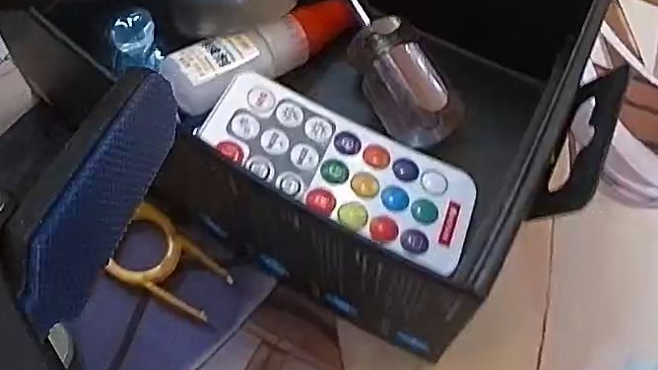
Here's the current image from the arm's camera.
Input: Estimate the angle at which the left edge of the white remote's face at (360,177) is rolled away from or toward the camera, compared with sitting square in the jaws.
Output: Toward by 19 degrees.
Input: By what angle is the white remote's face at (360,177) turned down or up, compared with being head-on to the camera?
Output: Up by 27 degrees.
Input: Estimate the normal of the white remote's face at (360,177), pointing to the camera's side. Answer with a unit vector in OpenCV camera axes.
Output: (0.22, -0.42, -0.88)
